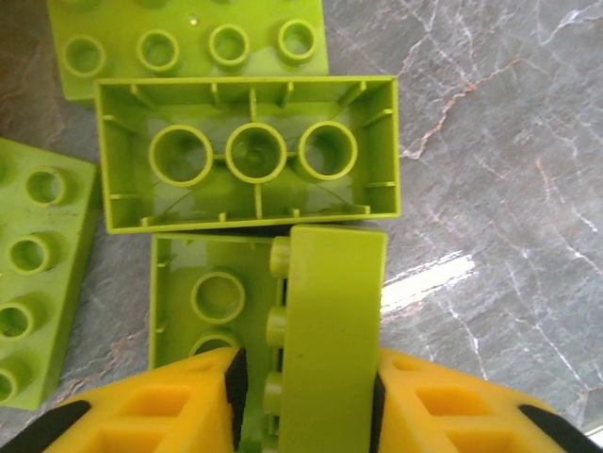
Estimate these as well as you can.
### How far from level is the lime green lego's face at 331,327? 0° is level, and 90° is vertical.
13°

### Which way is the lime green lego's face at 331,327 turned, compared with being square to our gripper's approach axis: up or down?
Up

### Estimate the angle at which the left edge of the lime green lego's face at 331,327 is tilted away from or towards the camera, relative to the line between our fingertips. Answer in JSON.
{"direction": "away", "degrees": 5}

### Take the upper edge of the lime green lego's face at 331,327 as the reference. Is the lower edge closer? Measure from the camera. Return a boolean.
False

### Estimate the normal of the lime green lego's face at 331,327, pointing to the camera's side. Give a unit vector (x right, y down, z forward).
(-0.10, 0.07, -0.99)

